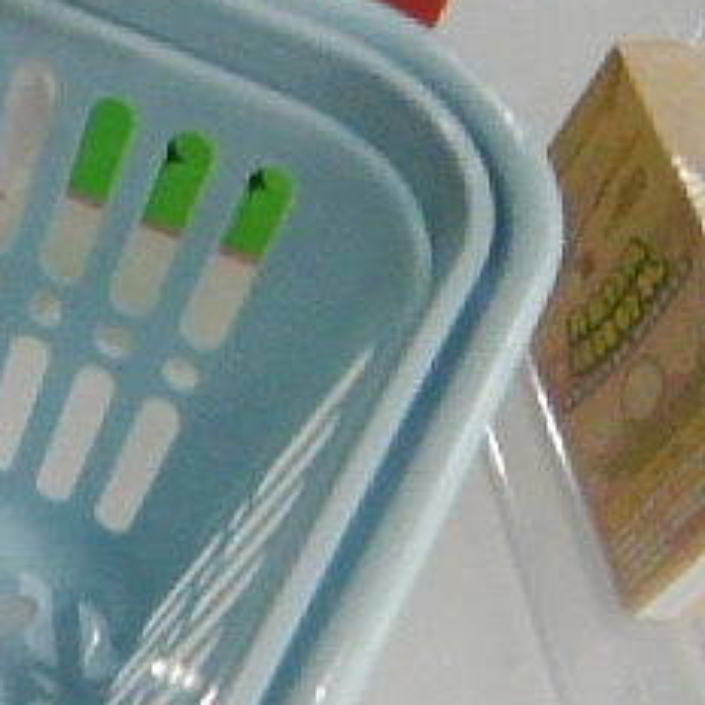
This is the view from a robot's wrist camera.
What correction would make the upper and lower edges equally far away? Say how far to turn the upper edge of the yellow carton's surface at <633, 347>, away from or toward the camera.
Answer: Turn it toward the camera by 5 degrees
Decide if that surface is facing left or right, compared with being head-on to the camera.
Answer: Left
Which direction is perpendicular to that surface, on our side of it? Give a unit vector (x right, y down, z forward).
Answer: (-0.91, -0.04, -0.41)
